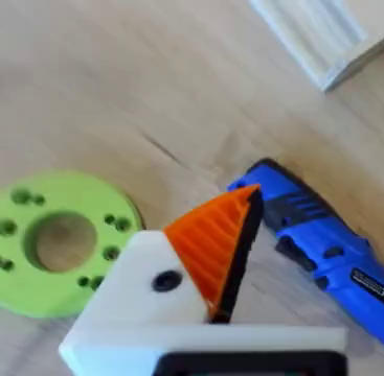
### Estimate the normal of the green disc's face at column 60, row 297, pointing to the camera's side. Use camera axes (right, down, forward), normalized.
x=0.06, y=-0.18, z=-0.98

